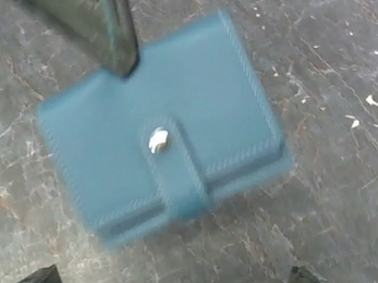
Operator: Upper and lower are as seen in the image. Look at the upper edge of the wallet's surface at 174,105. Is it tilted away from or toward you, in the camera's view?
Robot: away
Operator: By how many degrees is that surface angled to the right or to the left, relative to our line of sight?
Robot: left by 8°
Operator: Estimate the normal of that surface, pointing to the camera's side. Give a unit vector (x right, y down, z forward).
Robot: [-0.11, -0.10, -0.99]
